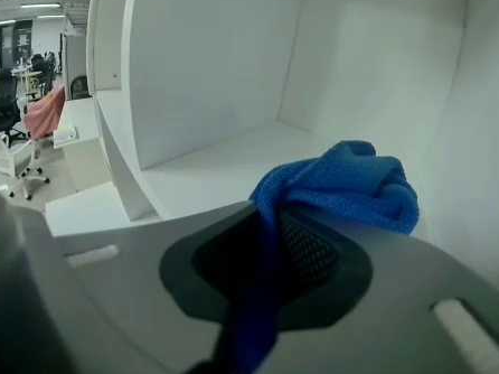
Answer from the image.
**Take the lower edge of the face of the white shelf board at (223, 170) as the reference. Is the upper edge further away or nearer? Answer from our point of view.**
Further away.

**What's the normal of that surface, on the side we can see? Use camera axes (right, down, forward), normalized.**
[0.13, -0.72, -0.68]

